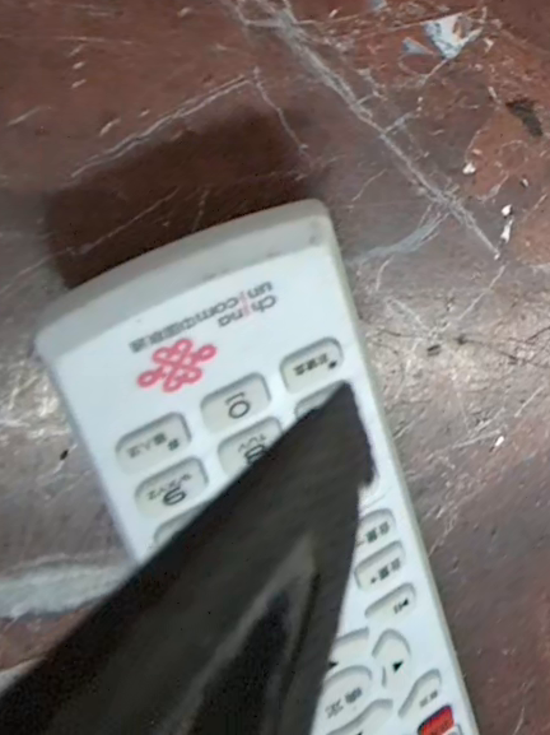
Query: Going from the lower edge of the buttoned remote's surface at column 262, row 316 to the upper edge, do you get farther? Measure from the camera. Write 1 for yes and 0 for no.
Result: 0
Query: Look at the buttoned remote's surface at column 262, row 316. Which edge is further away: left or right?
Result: the right edge
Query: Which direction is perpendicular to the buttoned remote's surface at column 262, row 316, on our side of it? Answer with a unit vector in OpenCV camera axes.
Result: (0.20, 0.54, -0.82)
